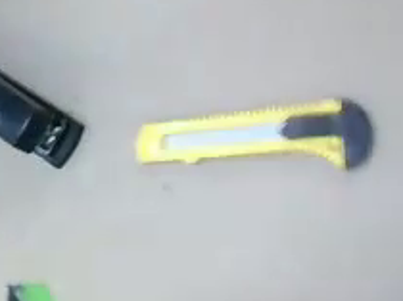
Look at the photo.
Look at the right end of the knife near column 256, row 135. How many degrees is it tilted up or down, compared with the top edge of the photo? 4° up
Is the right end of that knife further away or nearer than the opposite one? nearer
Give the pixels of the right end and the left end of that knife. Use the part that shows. column 373, row 127 and column 136, row 143
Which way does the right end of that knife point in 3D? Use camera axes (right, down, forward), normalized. x=0.97, y=-0.05, z=-0.24
